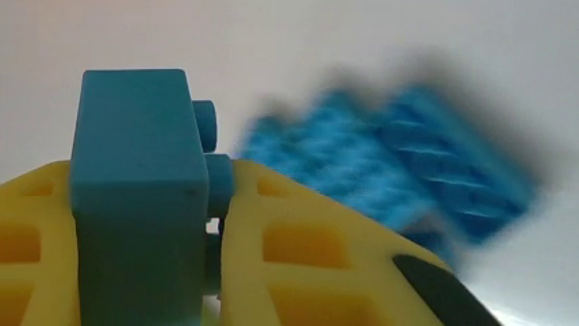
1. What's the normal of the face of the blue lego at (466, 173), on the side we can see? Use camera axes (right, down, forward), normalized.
(-0.56, 0.23, -0.80)
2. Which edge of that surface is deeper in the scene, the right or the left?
Left
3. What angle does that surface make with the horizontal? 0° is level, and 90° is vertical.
2 degrees
